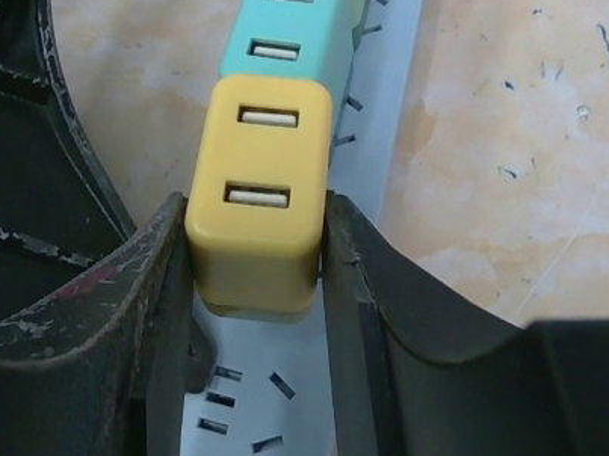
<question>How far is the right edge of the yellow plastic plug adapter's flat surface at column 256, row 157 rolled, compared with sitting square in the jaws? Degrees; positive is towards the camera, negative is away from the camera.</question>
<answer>0</answer>
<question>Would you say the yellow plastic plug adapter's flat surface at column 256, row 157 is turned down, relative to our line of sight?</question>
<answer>No.</answer>
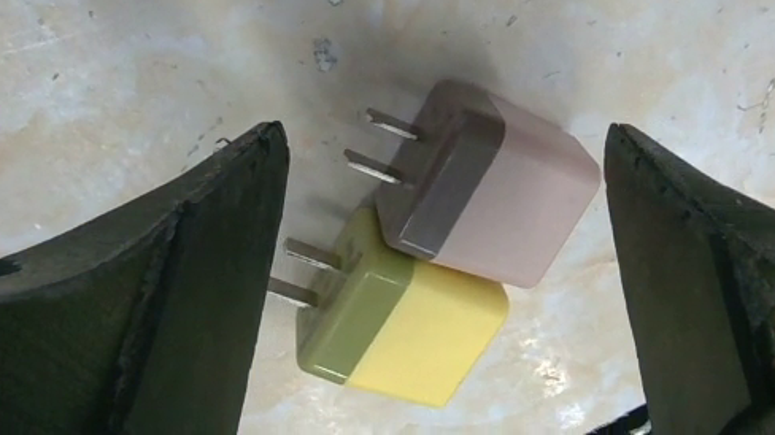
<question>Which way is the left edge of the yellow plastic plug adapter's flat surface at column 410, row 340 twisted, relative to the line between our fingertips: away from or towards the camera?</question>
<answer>Towards.</answer>
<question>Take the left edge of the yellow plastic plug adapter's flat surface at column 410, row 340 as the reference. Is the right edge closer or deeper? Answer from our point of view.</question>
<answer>Deeper.</answer>
